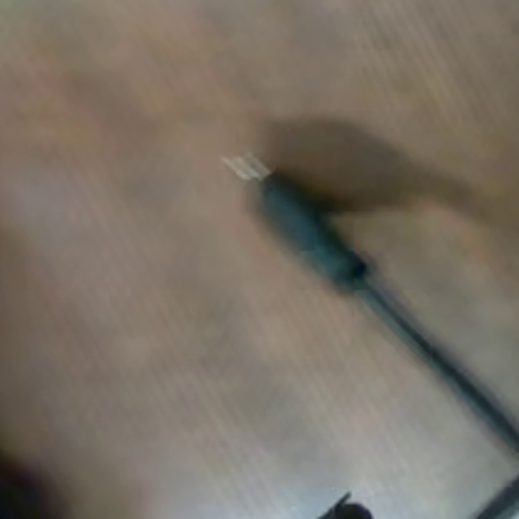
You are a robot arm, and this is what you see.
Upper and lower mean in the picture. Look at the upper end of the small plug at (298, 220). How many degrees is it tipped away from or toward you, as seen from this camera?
away by 19 deg
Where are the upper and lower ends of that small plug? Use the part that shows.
(236, 150) and (356, 286)
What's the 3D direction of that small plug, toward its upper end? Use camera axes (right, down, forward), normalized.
(-0.59, -0.74, 0.32)
